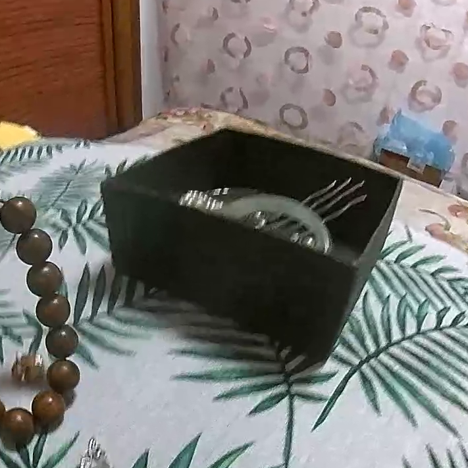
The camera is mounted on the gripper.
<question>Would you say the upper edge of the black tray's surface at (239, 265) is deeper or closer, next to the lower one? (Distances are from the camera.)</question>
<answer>Closer.</answer>
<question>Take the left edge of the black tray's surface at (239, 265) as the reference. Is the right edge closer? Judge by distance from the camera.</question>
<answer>Yes.</answer>
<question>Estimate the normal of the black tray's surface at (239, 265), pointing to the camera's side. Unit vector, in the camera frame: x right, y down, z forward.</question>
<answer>x=-0.47, y=0.43, z=-0.77</answer>
